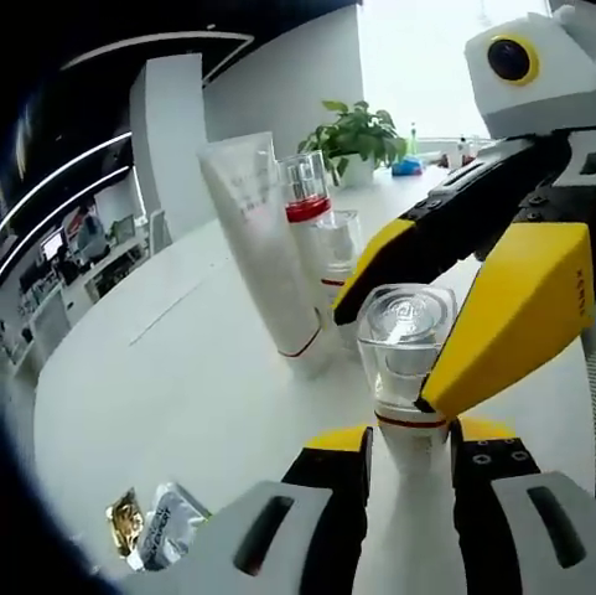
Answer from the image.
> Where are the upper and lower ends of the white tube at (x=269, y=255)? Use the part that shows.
(x=238, y=133) and (x=317, y=373)
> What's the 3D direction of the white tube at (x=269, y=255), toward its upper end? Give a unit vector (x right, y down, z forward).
x=-0.31, y=-0.84, z=-0.44
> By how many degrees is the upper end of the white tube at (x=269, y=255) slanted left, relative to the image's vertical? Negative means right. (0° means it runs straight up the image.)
18
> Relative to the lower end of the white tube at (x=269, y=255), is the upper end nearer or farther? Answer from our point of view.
nearer
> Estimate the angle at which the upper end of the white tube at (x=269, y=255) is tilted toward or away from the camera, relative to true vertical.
away from the camera by 3 degrees
